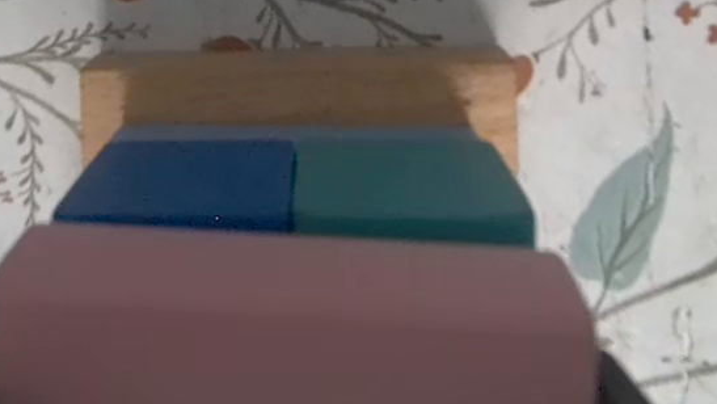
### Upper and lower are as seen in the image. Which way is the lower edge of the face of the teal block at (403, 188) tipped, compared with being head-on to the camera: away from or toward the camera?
toward the camera

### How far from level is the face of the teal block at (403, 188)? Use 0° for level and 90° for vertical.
89 degrees

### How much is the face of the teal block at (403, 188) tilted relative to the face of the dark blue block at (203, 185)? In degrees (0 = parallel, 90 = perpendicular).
0 degrees

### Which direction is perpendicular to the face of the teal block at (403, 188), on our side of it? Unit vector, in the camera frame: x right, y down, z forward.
(0.00, -0.93, -0.36)

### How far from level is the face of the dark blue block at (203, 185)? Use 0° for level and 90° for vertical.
89 degrees

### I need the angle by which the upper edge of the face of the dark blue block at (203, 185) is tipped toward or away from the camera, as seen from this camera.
70 degrees away from the camera

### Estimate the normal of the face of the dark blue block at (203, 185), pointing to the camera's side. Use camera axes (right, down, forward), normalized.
(0.00, -0.93, -0.36)

